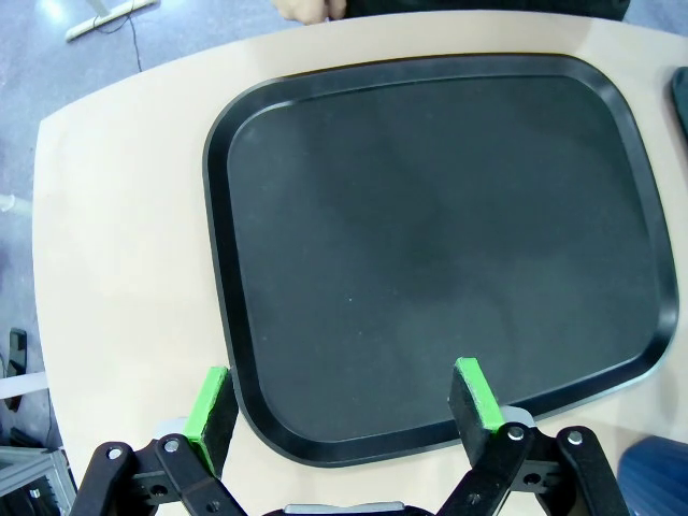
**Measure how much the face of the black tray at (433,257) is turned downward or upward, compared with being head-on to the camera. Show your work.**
Normal (right, down, forward): x=-0.02, y=-0.12, z=-0.99
Result: Upward by 7 deg

